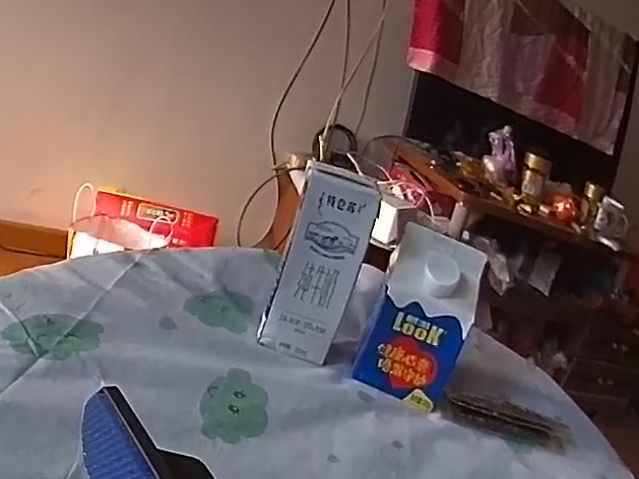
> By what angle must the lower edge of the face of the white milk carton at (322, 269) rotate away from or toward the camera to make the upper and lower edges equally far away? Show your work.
Normal (right, down, forward): (0.01, 0.31, -0.95)
Result: turn it toward the camera by 21 degrees
